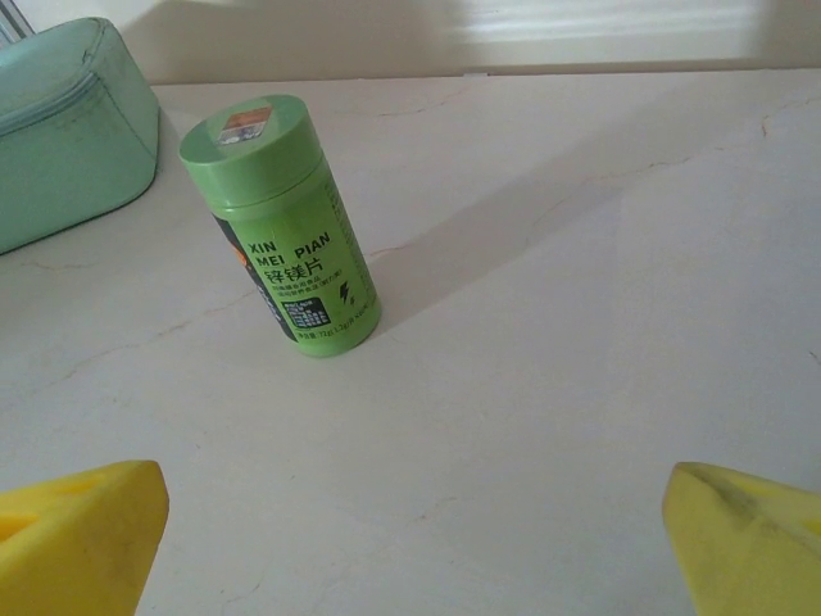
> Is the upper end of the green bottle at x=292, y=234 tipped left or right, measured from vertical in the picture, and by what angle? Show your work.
Ends: upper x=234, y=105; lower x=344, y=351
Result: Left by 24 degrees.
